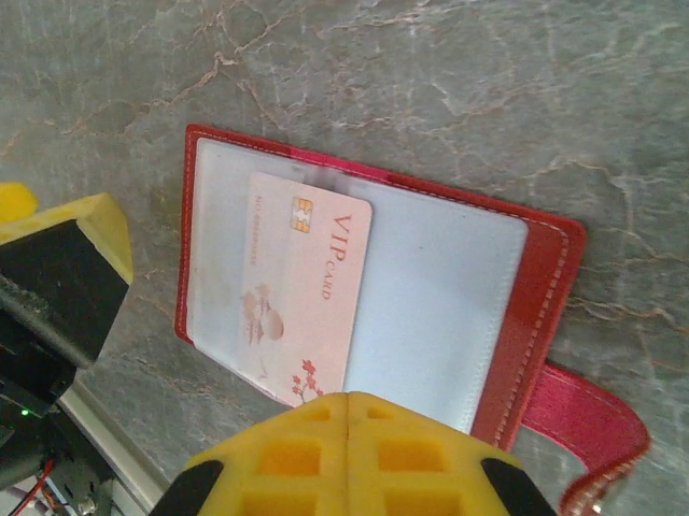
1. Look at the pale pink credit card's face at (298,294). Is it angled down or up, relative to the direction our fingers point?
Up
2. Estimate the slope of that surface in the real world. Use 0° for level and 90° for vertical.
1°
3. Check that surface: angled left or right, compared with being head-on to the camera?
Left
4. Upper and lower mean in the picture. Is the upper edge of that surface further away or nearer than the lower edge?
Nearer
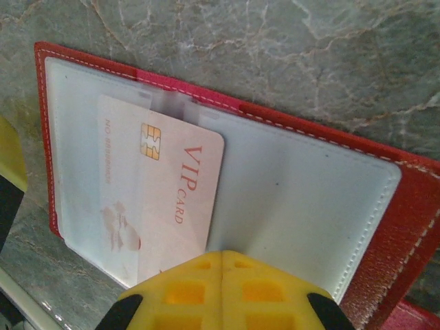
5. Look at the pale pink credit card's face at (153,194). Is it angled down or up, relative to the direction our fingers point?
Up
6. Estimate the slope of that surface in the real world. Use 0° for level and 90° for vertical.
2°
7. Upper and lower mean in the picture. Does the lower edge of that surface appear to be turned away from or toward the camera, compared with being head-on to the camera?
Away from the camera
